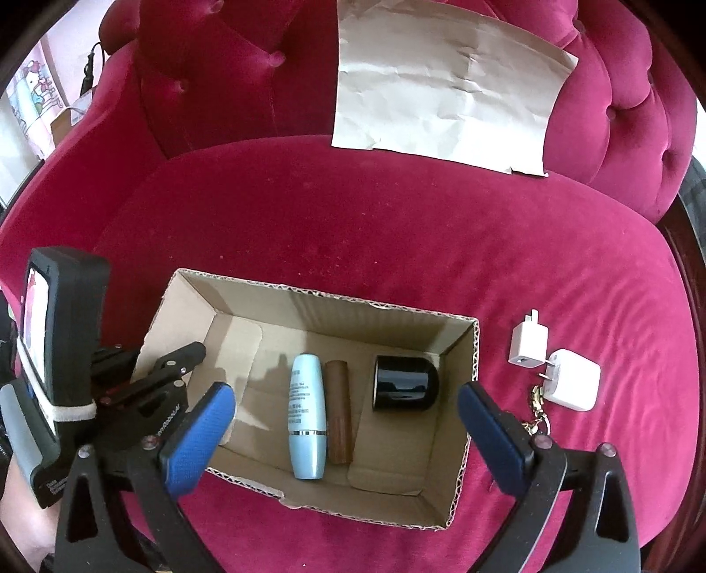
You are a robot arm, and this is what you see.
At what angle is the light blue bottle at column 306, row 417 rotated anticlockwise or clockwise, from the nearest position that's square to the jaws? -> 4 deg anticlockwise.
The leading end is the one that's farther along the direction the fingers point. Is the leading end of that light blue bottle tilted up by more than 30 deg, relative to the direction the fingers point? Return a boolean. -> True
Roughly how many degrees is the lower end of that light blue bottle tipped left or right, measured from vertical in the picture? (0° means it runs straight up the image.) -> 1 deg right.
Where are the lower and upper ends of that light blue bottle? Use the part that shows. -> column 308, row 479 and column 306, row 353
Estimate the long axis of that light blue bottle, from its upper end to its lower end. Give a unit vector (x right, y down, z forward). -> (0.05, 0.85, -0.52)
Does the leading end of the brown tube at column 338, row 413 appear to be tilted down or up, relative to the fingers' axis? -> Up.
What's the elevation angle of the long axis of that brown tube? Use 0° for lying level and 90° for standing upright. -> 2 deg.
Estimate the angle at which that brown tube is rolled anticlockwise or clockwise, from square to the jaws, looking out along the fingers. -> 6 deg anticlockwise.
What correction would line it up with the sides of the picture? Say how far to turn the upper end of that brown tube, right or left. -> Turn it 4 deg right.
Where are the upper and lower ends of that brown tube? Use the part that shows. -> column 334, row 360 and column 342, row 465
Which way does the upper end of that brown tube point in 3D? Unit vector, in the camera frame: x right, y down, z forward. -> (-0.09, -0.89, 0.45)
